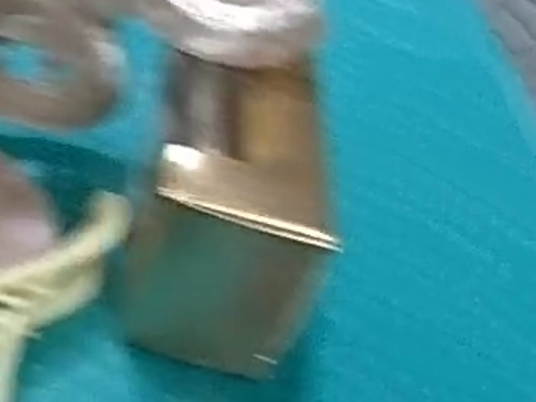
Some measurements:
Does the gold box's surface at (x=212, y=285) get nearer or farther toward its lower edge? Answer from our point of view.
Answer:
Farther
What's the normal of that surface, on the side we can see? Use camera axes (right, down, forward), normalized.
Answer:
[-0.05, 0.65, -0.76]
